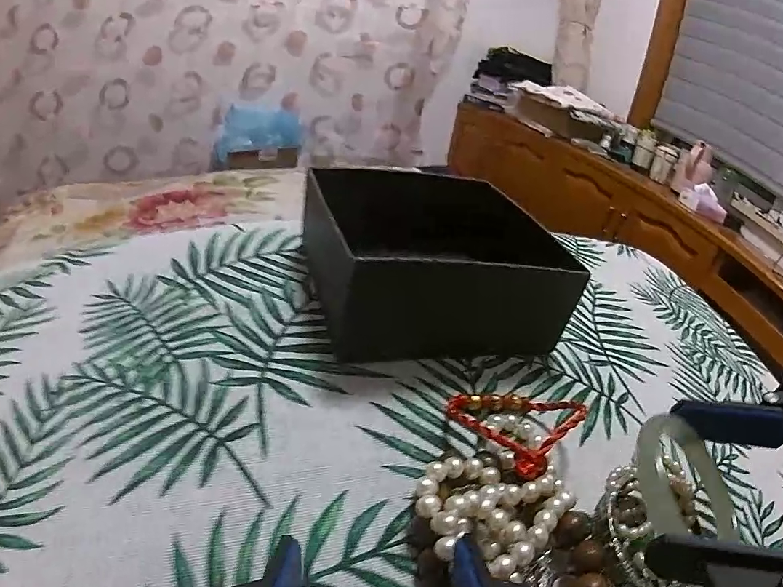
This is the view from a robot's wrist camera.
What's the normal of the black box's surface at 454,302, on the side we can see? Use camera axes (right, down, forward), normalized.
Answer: (0.27, 0.57, -0.78)
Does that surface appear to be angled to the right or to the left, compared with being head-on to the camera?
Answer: To the right.
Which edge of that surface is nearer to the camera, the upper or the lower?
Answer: The upper edge.
